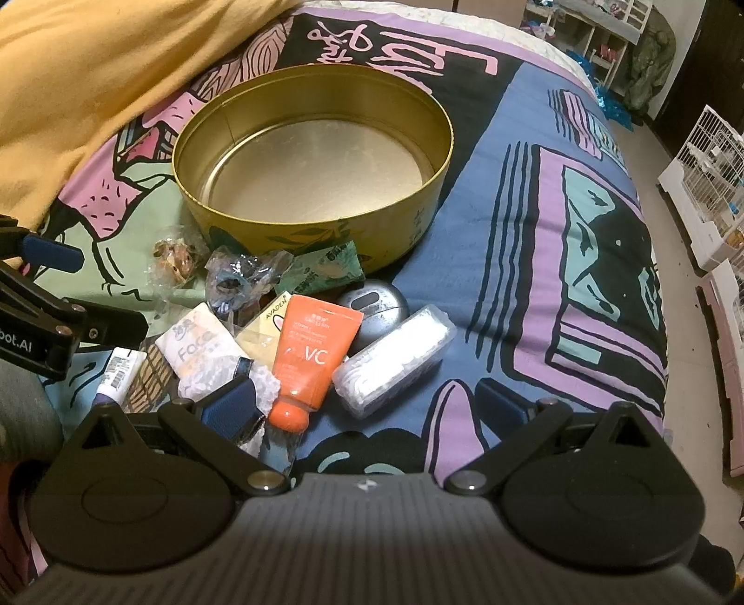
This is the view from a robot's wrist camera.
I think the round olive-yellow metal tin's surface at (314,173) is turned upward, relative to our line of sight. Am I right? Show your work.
Normal (right, down, forward): [0.04, -0.44, -0.90]
Result: yes

